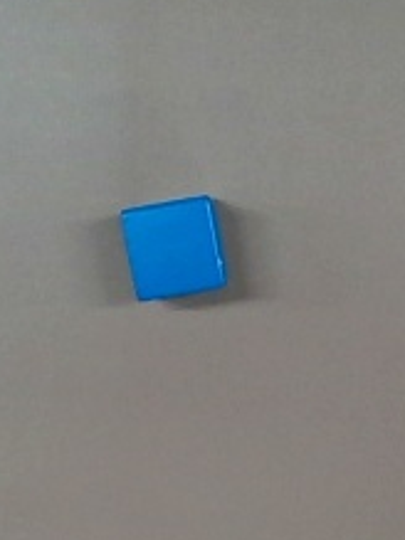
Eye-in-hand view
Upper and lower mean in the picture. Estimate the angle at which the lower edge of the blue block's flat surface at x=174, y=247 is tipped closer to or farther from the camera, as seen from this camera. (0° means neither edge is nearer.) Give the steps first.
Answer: Normal (right, down, forward): [-0.07, 0.03, -1.00]
Result: 0 deg.
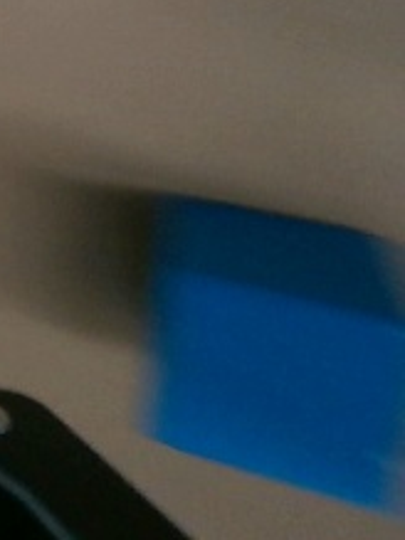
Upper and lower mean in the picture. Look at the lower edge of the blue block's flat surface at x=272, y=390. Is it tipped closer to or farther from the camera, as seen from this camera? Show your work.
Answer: Normal (right, down, forward): [0.01, 0.43, -0.90]
Result: Farther.
